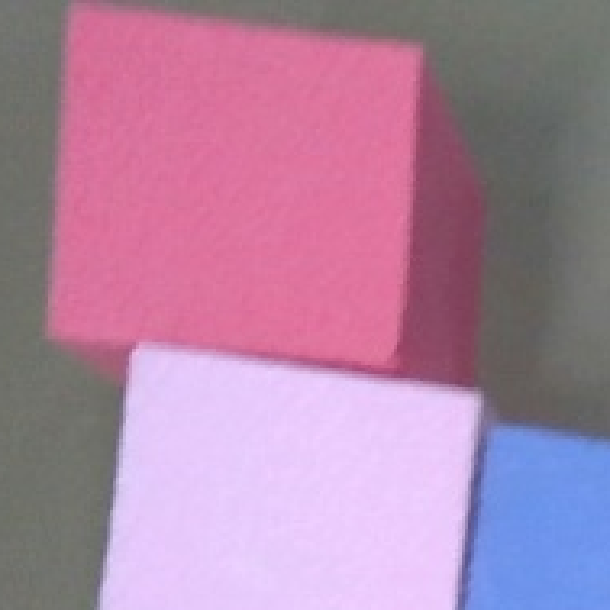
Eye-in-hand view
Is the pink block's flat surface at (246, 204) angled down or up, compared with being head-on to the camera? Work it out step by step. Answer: Normal (right, down, forward): (-0.30, -0.31, -0.90)
Result: up
